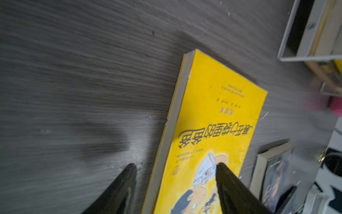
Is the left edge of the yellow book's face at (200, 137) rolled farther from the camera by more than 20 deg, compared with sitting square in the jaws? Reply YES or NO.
NO
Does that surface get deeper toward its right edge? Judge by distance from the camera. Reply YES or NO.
YES
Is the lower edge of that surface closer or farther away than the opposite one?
farther away
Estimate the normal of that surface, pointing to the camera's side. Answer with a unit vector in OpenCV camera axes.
x=0.46, y=0.25, z=-0.85
